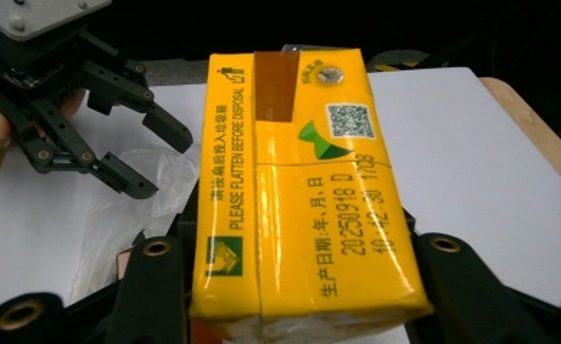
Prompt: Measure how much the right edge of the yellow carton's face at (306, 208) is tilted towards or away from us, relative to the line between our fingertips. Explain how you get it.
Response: Normal (right, down, forward): x=0.01, y=-0.48, z=-0.88
Line between the fingertips: x=1.00, y=0.01, z=0.08
Result: 4 degrees towards us

